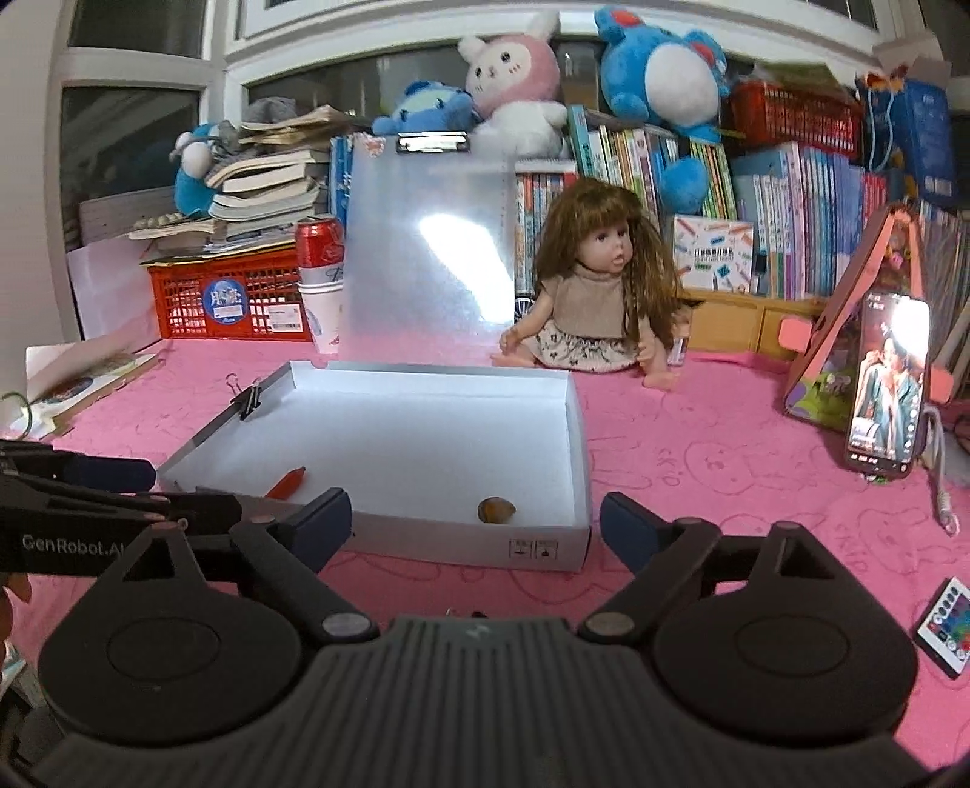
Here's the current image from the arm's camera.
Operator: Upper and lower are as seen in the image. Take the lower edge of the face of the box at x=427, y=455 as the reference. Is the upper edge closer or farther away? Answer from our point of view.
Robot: farther away
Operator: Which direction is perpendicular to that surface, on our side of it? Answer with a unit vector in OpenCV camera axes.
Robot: (-0.01, -0.89, -0.45)
